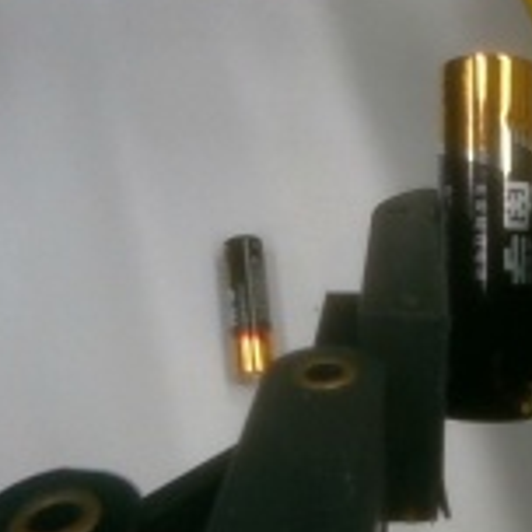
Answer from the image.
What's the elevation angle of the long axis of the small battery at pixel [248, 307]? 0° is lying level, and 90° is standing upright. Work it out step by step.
Ends: upper [242, 236]; lower [253, 379]
Axis, lower to upper (right, down, forward): [-0.08, -0.94, 0.33]
Up: [0.03, -0.37, -0.93]
Result: 2°
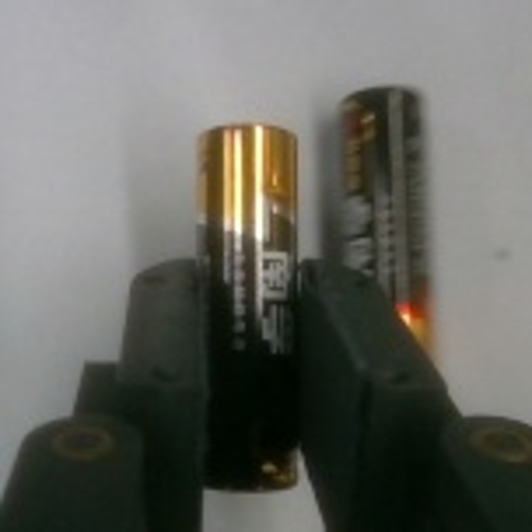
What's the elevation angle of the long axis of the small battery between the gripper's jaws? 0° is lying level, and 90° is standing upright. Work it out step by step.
Ends: upper [247, 124]; lower [256, 488]
Axis, lower to upper (right, down, forward): [-0.02, -1.00, -0.02]
Up: [0.17, -0.14, -0.98]
Result: 9°
